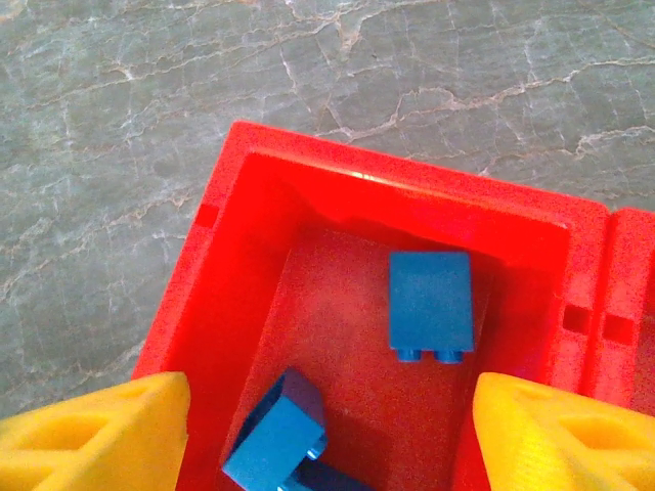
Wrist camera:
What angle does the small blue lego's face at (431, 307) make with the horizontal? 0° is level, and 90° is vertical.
2°.
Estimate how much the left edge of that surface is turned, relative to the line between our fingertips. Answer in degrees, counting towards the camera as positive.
-9
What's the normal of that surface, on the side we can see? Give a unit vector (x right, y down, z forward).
[-0.17, -0.23, -0.96]
